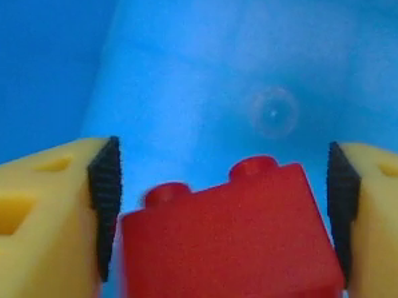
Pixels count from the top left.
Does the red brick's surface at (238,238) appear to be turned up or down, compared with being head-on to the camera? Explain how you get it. Normal (right, down, forward): x=-0.21, y=-0.36, z=-0.91
Result: Up
